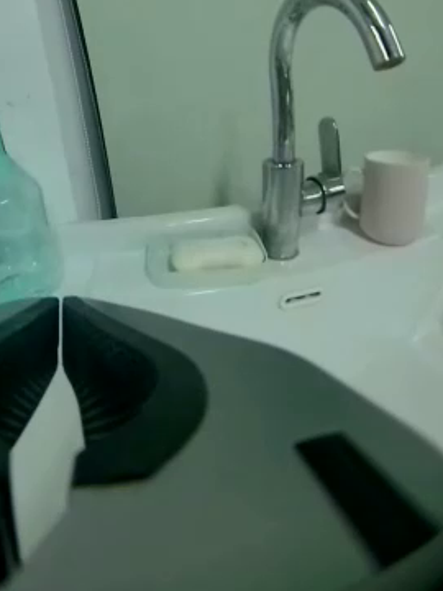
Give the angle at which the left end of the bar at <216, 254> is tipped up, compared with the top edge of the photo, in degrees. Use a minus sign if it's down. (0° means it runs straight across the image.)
-7
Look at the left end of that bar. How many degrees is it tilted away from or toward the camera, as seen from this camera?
14° toward
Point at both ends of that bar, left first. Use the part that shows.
<170, 259> and <264, 247>
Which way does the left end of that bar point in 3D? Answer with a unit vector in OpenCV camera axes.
x=-0.97, y=0.11, z=-0.23
